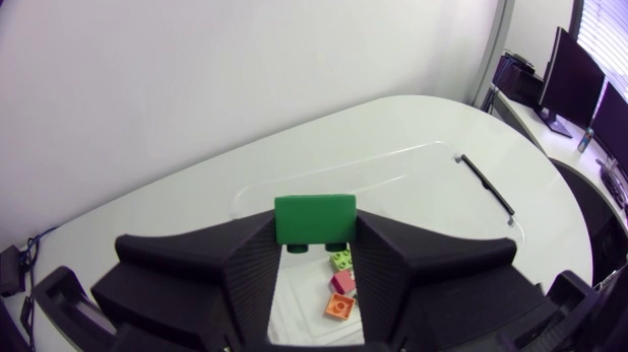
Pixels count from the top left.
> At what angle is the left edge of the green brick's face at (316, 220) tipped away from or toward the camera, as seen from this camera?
toward by 1°
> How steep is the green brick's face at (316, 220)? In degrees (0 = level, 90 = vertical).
38°
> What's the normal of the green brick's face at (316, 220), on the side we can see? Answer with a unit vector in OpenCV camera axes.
[0.01, -0.07, -1.00]
